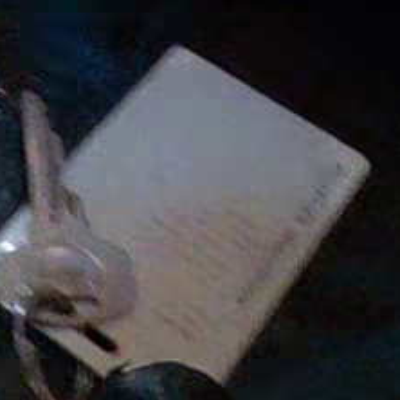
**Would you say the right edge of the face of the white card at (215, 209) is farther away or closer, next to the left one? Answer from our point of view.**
Farther away

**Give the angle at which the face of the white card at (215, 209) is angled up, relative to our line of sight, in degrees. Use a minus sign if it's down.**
33

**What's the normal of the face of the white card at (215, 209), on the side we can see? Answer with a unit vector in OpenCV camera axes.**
(0.38, -0.51, -0.77)

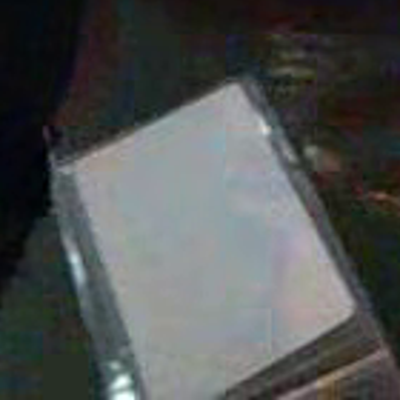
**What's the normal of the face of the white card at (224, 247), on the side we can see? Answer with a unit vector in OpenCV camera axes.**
(-0.31, -0.52, -0.80)

